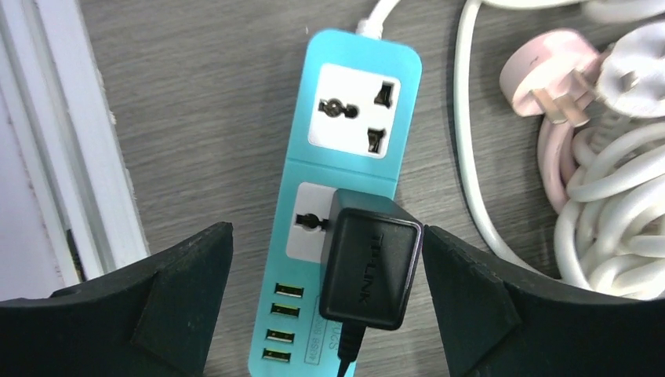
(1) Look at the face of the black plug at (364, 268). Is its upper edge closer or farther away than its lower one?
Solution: closer
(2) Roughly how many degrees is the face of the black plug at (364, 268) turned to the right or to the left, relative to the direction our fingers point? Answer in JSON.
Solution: {"direction": "none", "degrees": 0}
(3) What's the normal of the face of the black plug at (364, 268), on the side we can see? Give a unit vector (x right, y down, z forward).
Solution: (0.00, 0.10, -1.00)
